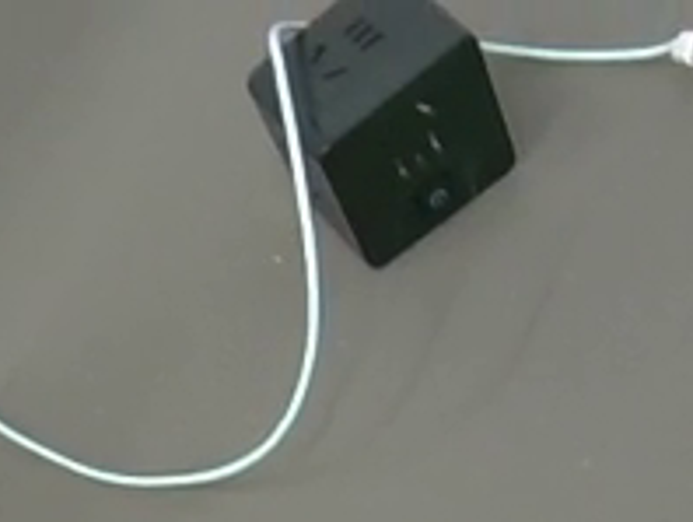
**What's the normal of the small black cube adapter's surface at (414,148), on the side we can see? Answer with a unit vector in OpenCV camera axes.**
[0.45, 0.51, -0.73]

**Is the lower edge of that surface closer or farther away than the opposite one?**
Farther away.

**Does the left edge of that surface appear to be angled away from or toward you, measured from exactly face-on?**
Toward.

